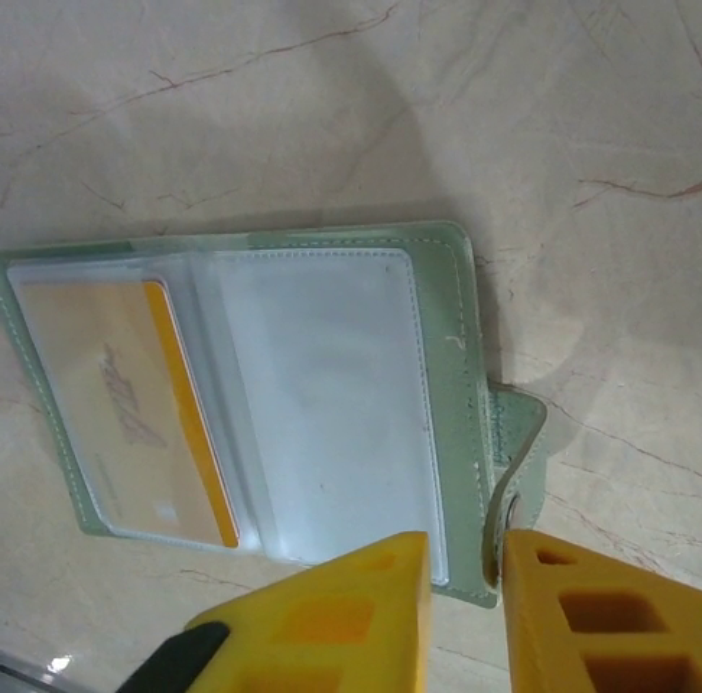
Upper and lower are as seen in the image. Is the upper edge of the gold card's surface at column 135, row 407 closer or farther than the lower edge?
Closer.
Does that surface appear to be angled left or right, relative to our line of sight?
Left.
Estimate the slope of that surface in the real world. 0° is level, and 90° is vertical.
2°.
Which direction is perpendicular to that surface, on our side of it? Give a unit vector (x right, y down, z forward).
(-0.49, 0.36, -0.79)
